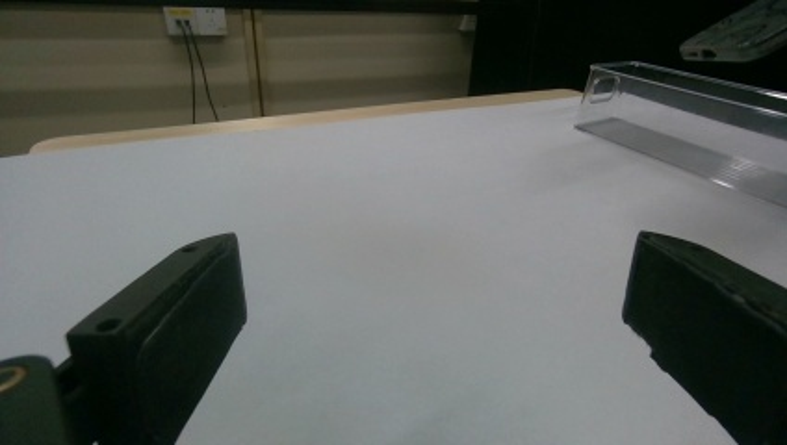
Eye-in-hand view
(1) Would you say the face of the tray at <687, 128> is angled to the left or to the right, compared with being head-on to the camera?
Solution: to the left
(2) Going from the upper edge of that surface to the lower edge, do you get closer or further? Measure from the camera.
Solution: further
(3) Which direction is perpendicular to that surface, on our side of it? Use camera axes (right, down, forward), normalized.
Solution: (-0.83, 0.30, -0.47)
